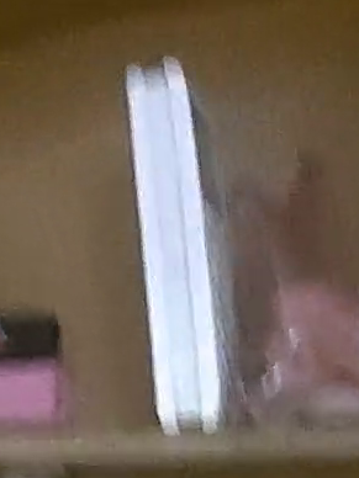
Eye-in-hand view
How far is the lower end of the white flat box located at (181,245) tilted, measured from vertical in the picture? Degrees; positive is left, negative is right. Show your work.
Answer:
Ends: lower (201,432); upper (155,60)
Result: -7
